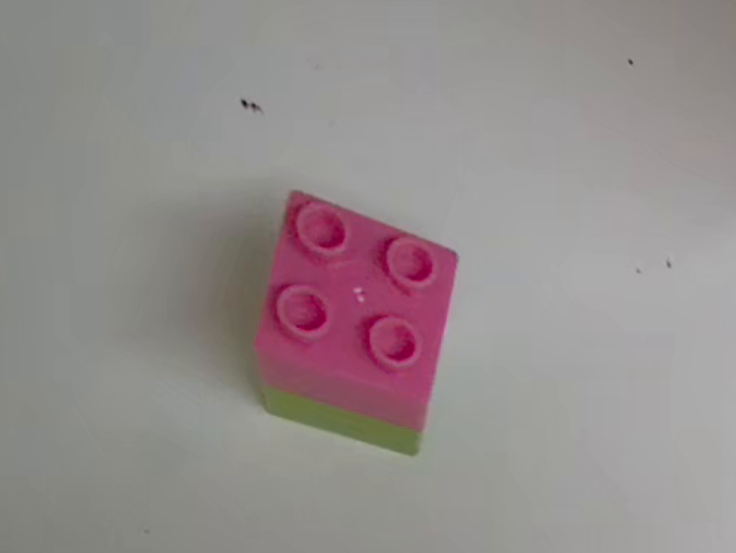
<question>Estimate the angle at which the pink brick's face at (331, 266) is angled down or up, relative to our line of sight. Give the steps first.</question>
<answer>Normal (right, down, forward): (-0.04, -0.38, -0.92)
Result: 23 degrees up</answer>
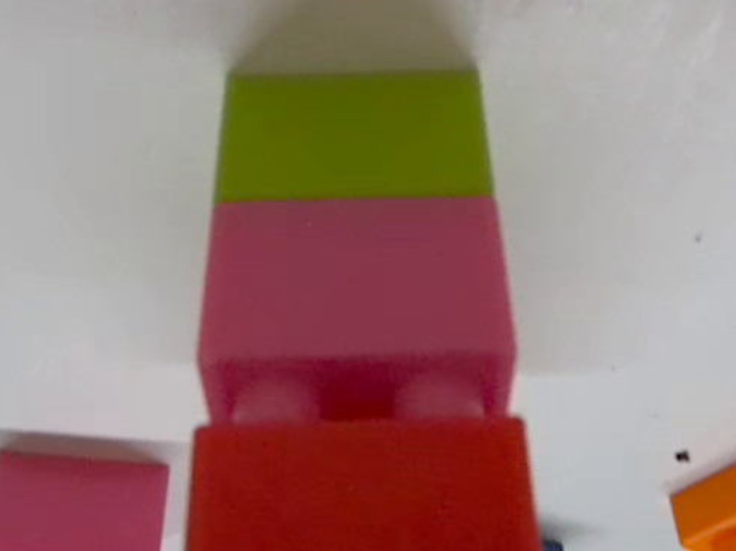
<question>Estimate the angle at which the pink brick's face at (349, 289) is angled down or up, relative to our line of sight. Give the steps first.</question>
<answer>Normal (right, down, forward): (0.02, -0.66, -0.75)
Result: 41 degrees up</answer>
